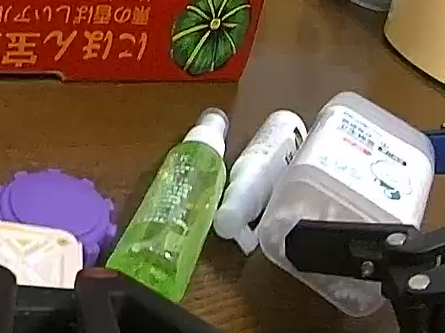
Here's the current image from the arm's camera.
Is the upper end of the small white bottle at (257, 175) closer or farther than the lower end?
Farther
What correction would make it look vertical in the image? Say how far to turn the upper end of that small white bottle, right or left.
Turn it 28 degrees left
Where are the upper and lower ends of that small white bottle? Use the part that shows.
(289, 109) and (222, 238)
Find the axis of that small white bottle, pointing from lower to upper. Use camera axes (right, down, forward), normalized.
x=0.36, y=-0.54, z=0.76
